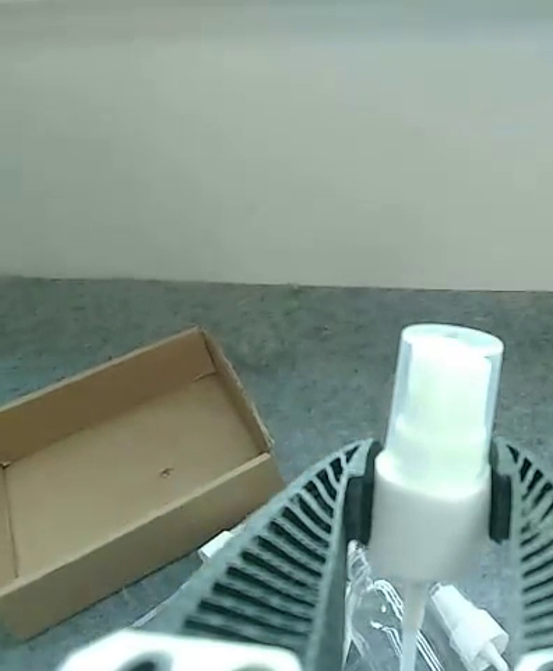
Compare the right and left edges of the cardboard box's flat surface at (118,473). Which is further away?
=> the left edge
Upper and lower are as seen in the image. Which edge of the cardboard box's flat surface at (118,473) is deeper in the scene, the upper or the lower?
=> the upper edge
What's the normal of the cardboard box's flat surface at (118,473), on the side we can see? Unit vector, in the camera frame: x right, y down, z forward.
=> (-0.26, -0.76, -0.60)
